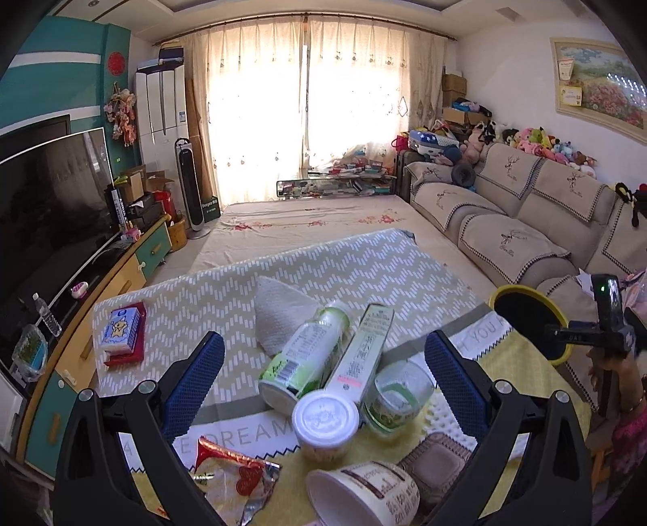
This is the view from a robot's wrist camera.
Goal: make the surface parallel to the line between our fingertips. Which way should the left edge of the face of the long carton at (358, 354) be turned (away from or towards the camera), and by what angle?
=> turn it 6° towards the camera
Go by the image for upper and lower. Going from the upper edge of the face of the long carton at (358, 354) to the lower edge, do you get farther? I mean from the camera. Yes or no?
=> no
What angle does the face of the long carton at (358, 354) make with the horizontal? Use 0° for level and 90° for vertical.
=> 6°
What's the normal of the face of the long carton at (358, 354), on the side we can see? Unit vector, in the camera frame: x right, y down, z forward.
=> [-0.09, -0.85, -0.51]
